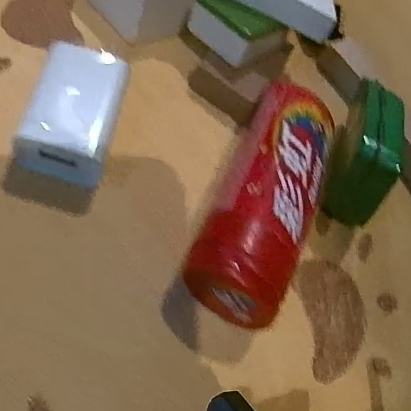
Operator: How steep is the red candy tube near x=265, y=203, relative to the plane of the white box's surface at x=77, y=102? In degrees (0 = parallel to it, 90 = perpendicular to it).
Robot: 0°
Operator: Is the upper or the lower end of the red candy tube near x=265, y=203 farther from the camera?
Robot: upper
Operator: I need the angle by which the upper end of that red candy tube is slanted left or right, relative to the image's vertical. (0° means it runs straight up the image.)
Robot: 19° right
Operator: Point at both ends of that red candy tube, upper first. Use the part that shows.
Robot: x=299, y=86 and x=220, y=317
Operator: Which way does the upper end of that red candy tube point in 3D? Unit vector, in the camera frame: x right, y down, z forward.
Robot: x=0.36, y=-0.77, z=0.53
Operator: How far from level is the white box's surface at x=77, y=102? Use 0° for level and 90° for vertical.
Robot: 3°
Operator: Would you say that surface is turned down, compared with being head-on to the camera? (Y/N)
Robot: N
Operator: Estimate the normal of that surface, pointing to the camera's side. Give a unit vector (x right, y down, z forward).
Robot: x=0.37, y=-0.40, z=-0.84
